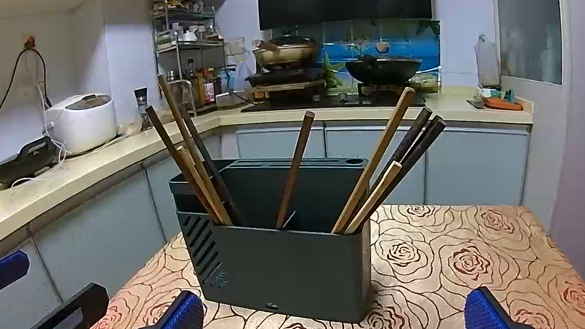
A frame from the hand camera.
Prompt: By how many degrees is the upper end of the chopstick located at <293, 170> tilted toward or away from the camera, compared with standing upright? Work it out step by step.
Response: Ends: upper <310, 111>; lower <277, 228>
Axis, lower to upper (right, down, forward): [0.20, -0.72, -0.66]
Up: [-0.11, -0.95, -0.28]
Result: 27 degrees toward

